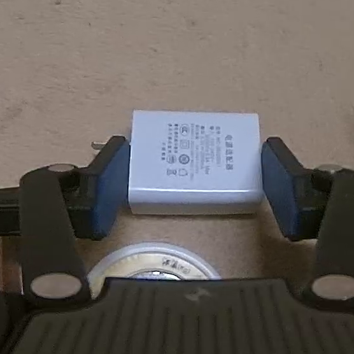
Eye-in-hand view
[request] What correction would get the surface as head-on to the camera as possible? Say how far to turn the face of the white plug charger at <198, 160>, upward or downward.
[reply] Turn it 21° down.
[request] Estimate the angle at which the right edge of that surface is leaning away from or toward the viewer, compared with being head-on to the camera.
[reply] 3° away.
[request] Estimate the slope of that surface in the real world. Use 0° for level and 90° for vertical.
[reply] 3°.
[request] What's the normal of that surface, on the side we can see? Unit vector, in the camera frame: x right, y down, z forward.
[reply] x=0.01, y=-0.33, z=-0.95
